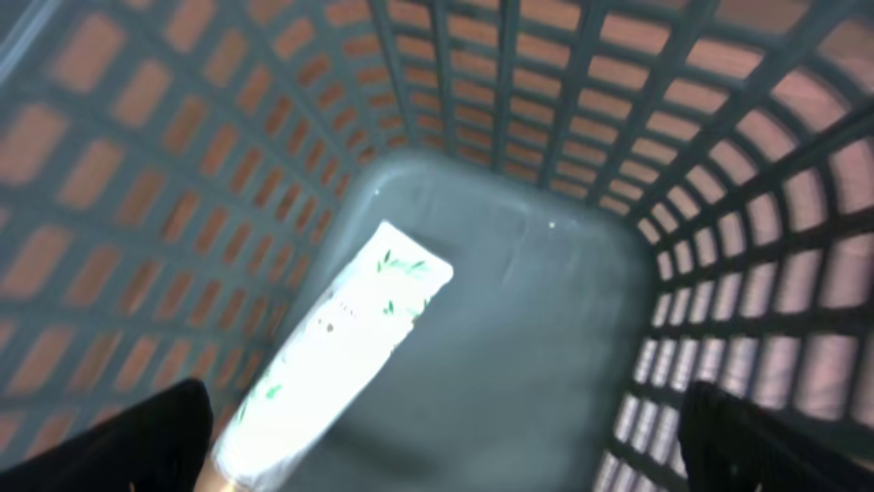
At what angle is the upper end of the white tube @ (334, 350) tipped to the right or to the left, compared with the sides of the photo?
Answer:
38 degrees to the right
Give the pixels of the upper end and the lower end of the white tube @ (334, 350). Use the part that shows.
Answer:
(420, 241) and (230, 482)
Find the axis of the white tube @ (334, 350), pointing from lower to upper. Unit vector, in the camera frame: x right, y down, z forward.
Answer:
[0.58, -0.75, 0.32]
